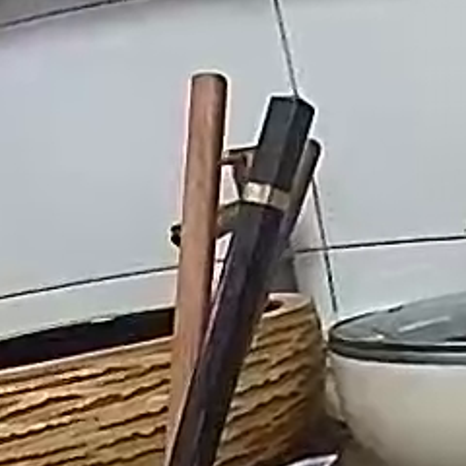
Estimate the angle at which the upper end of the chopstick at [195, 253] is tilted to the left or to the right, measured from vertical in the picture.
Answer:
to the right by 5°
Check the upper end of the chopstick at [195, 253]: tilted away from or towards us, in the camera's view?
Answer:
away from us
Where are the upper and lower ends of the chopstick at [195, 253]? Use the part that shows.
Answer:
[211, 72] and [178, 436]
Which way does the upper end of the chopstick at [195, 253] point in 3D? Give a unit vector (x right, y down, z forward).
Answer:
x=0.10, y=-0.97, z=0.24
